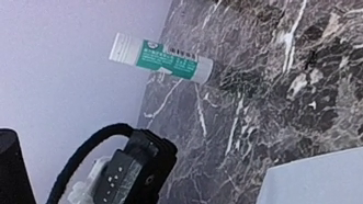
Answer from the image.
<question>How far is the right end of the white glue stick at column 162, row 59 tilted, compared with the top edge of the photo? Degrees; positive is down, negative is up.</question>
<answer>15</answer>
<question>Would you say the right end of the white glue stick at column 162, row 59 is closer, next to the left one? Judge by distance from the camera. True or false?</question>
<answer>false</answer>
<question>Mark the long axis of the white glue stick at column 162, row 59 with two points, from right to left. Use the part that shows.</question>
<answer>column 211, row 73 and column 112, row 46</answer>
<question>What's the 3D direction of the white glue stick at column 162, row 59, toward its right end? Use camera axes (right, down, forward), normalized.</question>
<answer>(0.93, 0.27, 0.23)</answer>
